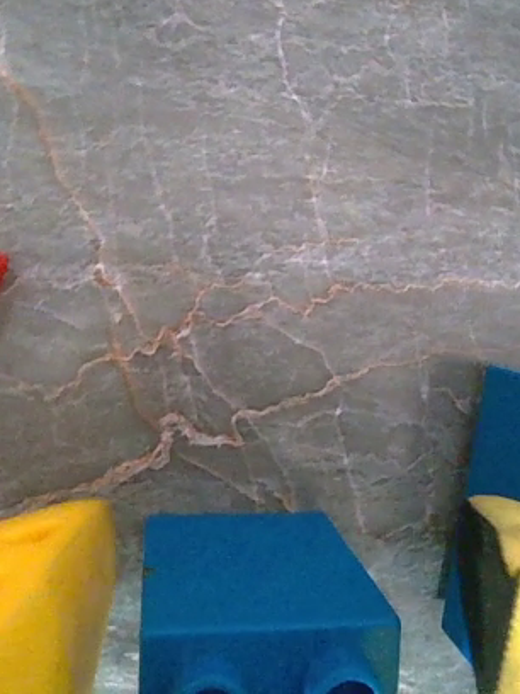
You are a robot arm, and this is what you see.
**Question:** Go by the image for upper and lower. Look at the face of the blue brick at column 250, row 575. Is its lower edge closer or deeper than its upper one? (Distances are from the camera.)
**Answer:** closer

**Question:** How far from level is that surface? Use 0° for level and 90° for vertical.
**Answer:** 89 degrees

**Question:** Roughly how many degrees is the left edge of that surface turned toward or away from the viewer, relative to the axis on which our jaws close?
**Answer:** toward by 4 degrees

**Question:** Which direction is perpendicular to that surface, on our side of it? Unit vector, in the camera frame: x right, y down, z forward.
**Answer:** x=0.05, y=-0.99, z=-0.12

